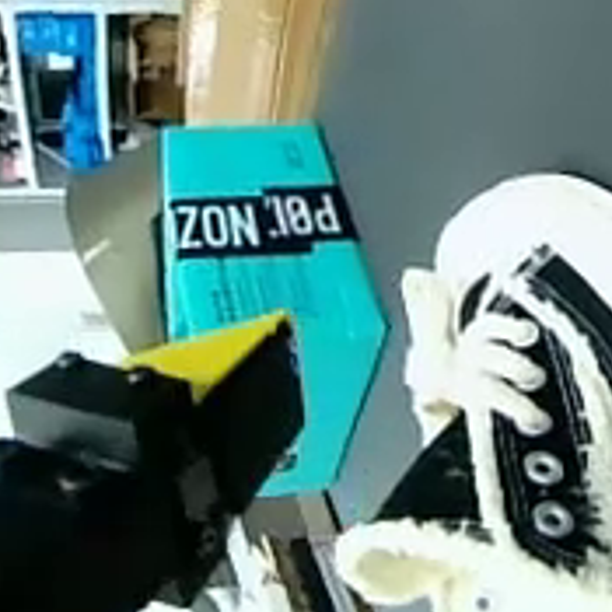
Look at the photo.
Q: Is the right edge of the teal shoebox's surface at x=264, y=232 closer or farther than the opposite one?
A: Farther.
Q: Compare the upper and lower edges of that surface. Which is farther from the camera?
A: Upper.
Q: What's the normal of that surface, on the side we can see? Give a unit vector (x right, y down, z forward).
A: [0.14, -0.55, -0.82]
